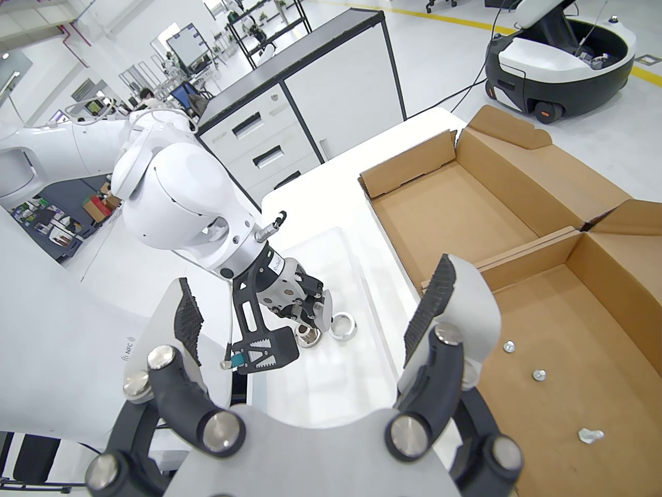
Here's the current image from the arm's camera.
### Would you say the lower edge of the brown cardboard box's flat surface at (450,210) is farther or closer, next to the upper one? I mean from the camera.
Closer

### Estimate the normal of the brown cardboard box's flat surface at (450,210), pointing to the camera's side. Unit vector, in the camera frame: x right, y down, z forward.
[-0.39, -0.59, -0.71]

